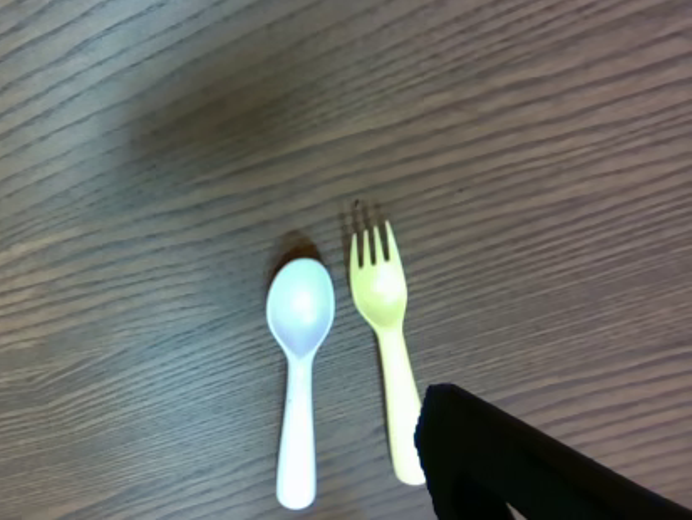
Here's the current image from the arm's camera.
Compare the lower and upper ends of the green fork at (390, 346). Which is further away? Lower
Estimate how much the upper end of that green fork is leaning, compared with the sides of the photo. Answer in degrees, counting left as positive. 9
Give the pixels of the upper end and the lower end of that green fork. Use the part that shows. (370, 224) and (412, 484)
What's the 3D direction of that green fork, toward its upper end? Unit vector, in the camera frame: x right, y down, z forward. (-0.14, -0.89, -0.43)
